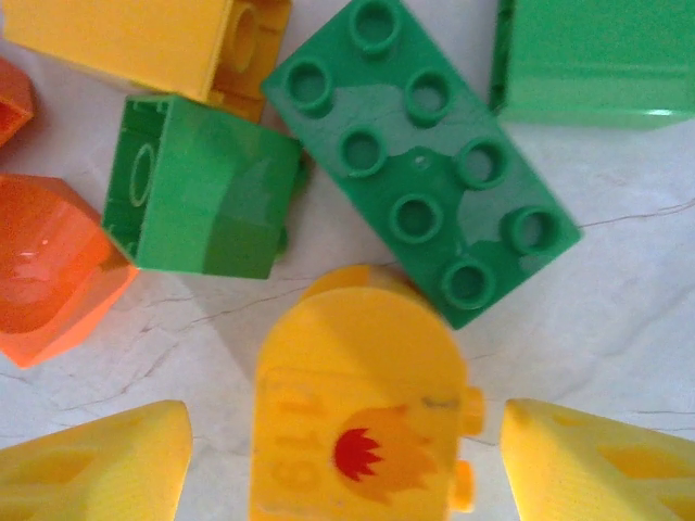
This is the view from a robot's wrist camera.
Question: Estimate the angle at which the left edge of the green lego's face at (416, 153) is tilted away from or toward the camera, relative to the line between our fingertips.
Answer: Away by 6 degrees

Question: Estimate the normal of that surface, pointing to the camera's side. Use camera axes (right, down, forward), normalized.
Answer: (-0.08, 0.11, -0.99)

